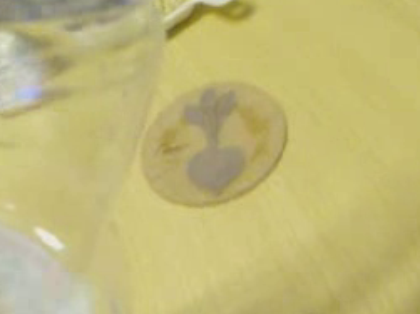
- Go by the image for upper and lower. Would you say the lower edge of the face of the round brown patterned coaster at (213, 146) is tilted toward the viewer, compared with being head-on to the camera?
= yes
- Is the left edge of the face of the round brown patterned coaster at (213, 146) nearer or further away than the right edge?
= further away
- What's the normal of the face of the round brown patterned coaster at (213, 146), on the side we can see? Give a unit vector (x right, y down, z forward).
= [-0.25, -0.60, -0.76]
